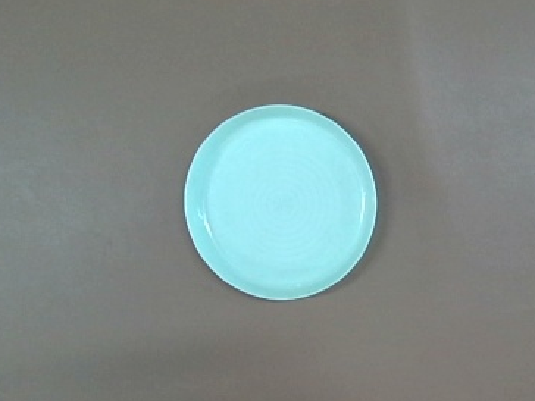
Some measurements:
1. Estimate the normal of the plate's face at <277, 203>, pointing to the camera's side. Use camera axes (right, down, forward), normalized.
(-0.18, -0.03, -0.98)
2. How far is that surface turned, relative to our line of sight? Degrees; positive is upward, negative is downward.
2
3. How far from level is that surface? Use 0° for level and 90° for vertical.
0°.
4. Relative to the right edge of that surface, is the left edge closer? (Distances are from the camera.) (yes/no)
No.
